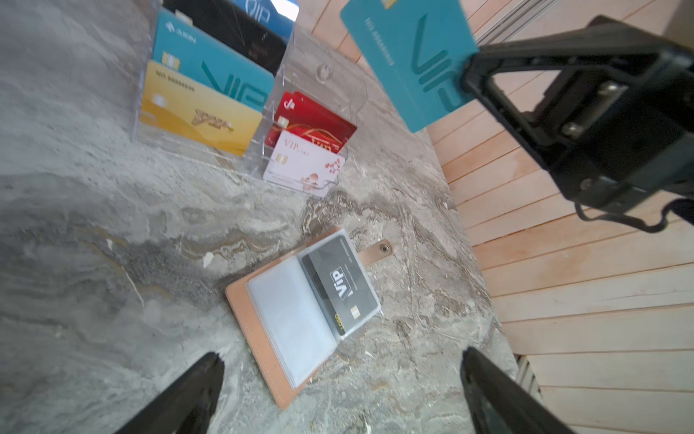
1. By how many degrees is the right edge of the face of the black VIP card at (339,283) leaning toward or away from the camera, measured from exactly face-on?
Away from the camera by 24 degrees
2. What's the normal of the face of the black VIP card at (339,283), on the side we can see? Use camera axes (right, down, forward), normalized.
x=0.43, y=-0.26, z=-0.86
